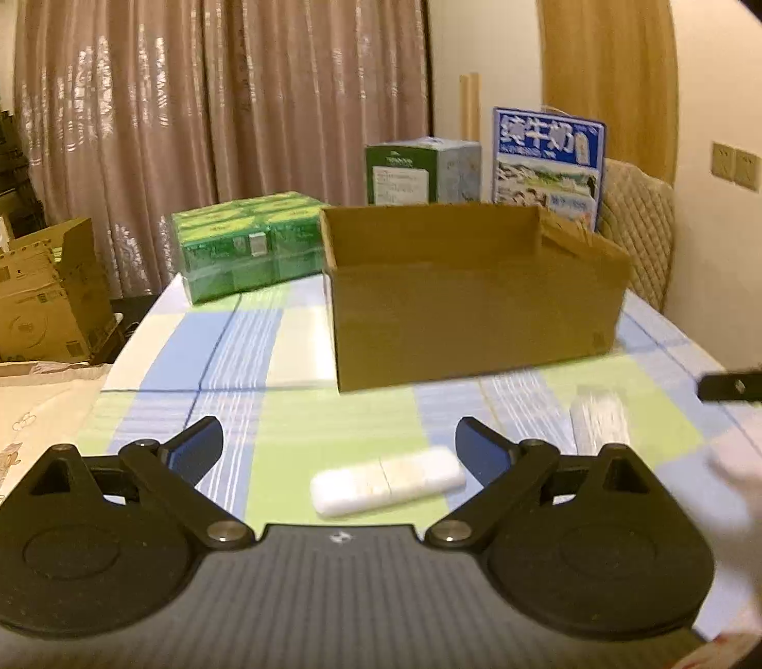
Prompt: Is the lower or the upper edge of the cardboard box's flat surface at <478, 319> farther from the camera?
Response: lower

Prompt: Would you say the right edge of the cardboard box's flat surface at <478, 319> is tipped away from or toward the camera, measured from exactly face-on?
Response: away

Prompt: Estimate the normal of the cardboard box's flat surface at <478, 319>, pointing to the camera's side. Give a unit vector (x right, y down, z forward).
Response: x=0.18, y=0.55, z=-0.82

